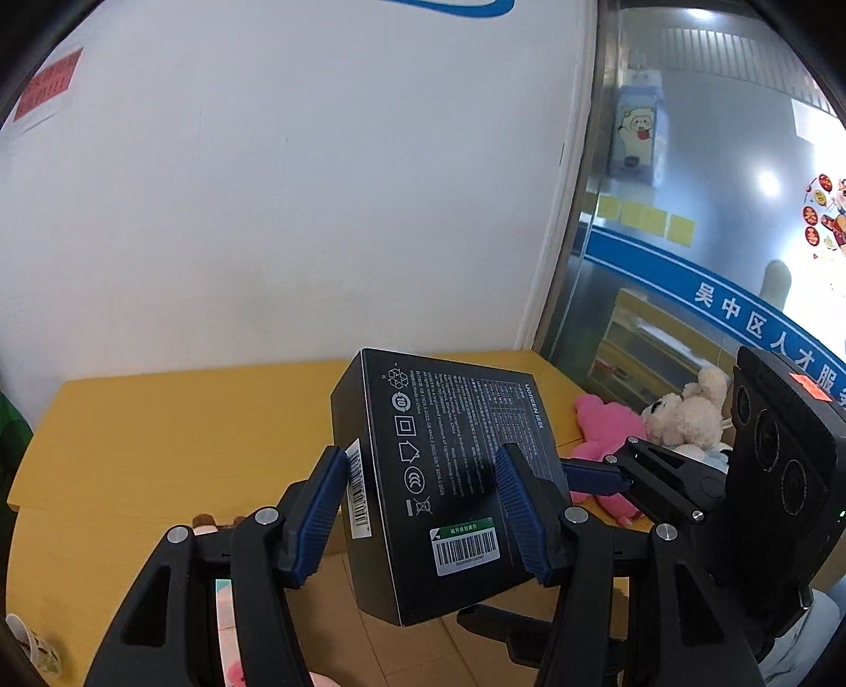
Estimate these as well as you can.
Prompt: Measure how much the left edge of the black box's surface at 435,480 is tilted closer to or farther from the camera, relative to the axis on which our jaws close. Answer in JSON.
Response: {"direction": "closer", "degrees": 27}

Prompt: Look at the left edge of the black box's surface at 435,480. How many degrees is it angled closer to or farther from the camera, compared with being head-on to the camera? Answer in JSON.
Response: {"direction": "closer", "degrees": 30}

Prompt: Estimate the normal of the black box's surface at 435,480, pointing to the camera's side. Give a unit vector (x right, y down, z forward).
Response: [0.47, -0.46, -0.76]

